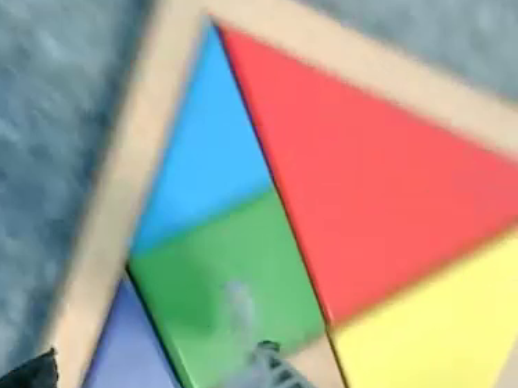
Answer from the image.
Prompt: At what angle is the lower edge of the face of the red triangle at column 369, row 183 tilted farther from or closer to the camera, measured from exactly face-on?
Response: 0°

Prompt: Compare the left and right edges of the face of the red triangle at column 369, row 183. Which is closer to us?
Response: Left

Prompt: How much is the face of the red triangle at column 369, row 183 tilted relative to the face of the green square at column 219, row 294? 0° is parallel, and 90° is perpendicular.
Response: 5°

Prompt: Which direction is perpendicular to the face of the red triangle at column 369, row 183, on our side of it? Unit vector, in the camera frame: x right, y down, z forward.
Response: [0.51, 0.01, -0.86]

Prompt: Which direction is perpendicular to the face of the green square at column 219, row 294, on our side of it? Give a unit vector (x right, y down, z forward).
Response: [0.46, 0.06, -0.89]

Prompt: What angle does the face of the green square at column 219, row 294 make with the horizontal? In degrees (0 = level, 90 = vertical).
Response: 3°

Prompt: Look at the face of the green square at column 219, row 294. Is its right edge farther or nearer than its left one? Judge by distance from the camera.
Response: Farther

